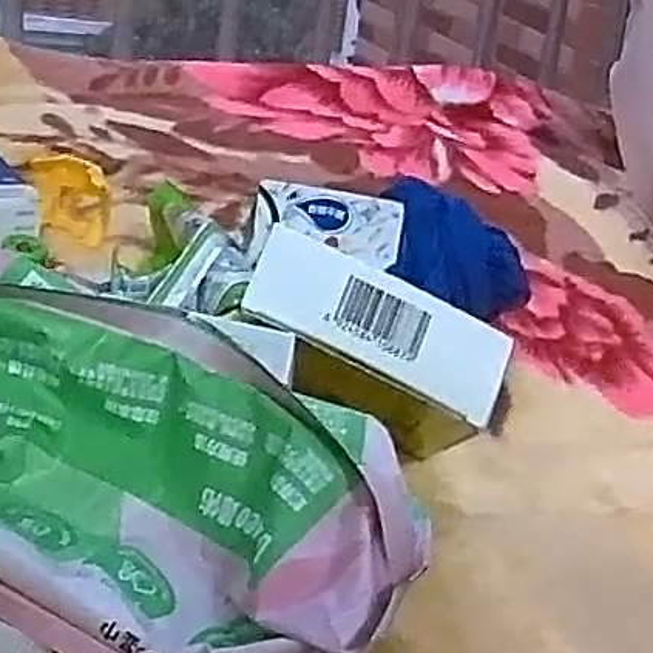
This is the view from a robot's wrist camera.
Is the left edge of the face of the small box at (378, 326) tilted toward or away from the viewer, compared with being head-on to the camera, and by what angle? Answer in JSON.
{"direction": "toward", "degrees": 6}
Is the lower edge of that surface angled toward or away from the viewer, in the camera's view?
Toward
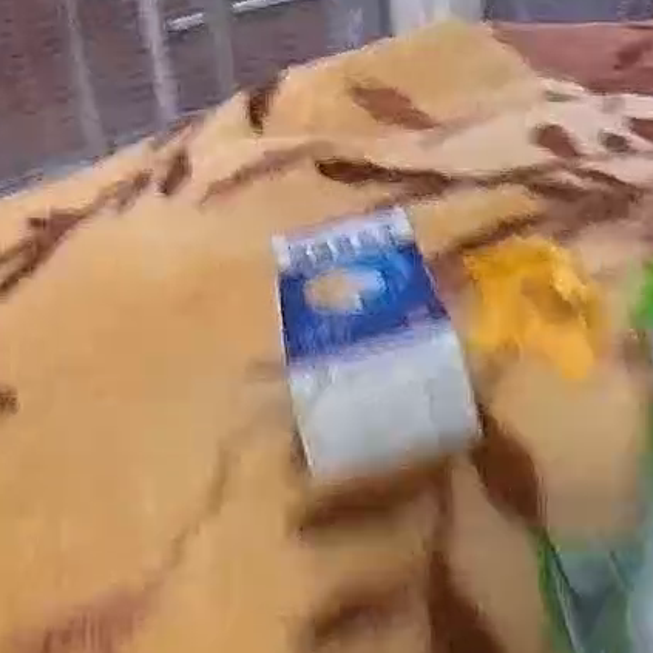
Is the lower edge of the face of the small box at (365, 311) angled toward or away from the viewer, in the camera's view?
Toward
